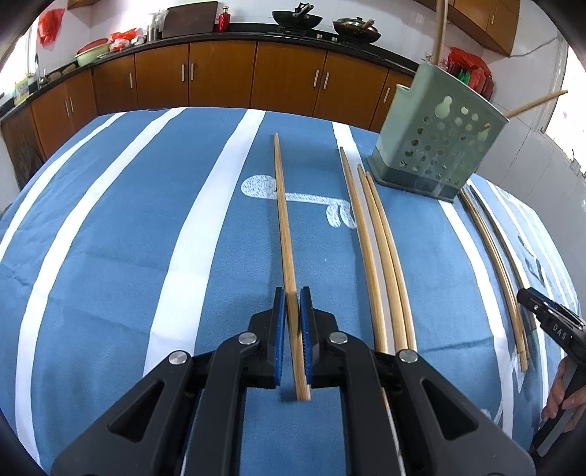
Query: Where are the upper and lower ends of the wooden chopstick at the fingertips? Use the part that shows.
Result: [275, 133] and [302, 401]
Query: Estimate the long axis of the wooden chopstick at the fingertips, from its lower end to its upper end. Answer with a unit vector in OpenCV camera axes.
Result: [-0.10, -0.78, 0.62]
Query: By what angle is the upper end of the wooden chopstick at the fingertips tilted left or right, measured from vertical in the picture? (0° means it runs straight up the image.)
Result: Left by 6 deg
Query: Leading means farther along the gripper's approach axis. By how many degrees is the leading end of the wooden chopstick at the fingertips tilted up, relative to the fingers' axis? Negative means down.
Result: 36
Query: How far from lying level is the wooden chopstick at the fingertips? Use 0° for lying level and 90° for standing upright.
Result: 0 deg
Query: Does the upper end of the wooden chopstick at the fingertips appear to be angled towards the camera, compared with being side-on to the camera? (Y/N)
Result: N
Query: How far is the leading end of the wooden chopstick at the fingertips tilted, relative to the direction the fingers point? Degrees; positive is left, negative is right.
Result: 7
